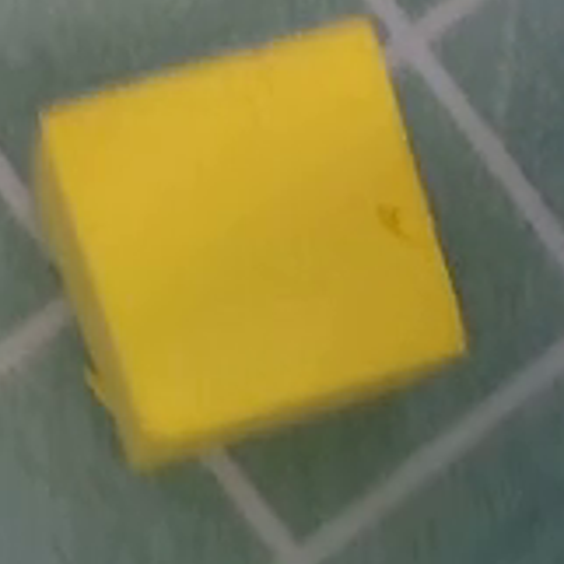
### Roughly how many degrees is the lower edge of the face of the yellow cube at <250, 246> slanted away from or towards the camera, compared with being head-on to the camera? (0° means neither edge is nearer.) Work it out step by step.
Normal (right, down, forward): [-0.06, -0.22, -0.97]
Result: towards by 14 deg

